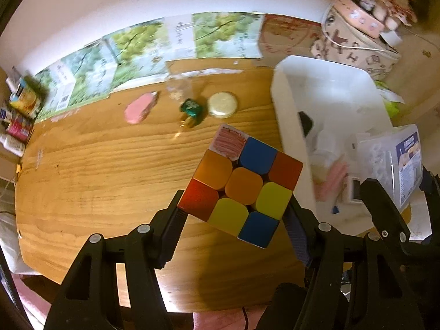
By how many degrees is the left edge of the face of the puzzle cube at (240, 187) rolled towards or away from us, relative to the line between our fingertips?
2° towards us
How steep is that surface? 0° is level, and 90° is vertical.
8°
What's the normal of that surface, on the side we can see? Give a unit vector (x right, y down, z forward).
x=-0.01, y=-0.11, z=-0.99
